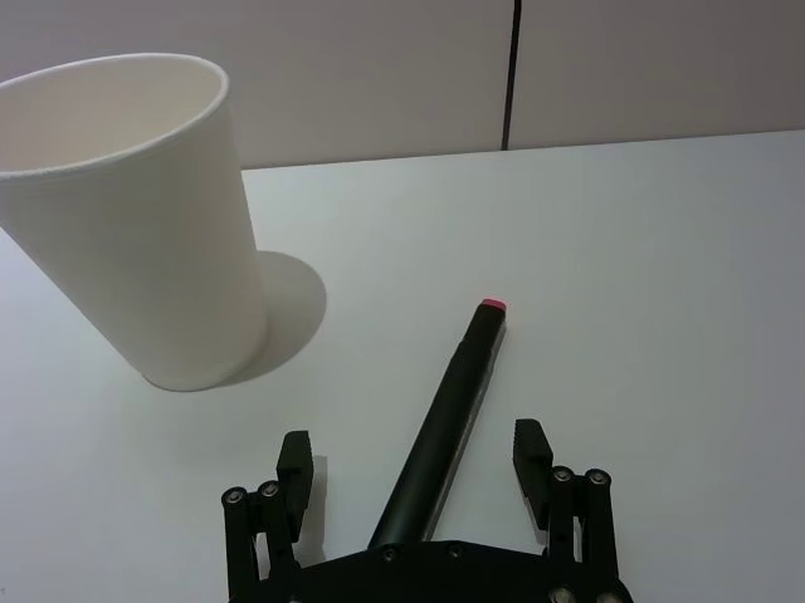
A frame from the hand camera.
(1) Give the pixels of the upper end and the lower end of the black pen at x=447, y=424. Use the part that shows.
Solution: x=496, y=300 and x=393, y=559
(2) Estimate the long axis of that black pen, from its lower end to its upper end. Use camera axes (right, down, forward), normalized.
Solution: x=0.38, y=-0.66, z=0.65
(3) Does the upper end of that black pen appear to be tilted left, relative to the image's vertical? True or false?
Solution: false
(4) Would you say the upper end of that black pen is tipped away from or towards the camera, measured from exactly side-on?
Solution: away
